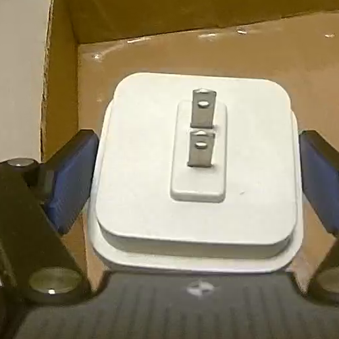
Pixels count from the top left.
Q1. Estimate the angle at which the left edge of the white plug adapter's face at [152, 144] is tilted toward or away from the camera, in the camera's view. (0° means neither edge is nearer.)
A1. 5° away.

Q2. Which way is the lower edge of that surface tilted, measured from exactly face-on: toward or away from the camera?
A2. Toward.

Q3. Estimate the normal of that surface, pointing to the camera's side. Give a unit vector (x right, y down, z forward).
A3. [-0.04, -0.53, -0.85]

